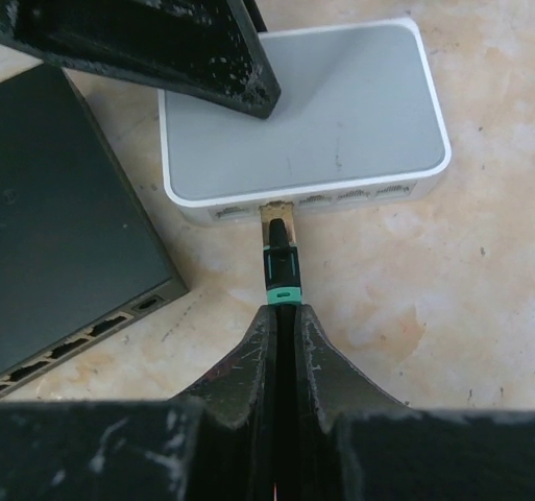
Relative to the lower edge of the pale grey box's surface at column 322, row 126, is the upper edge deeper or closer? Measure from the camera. deeper
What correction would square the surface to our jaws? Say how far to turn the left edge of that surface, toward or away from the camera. 0°
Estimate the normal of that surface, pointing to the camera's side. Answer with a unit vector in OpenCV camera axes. (-0.07, -0.28, -0.96)
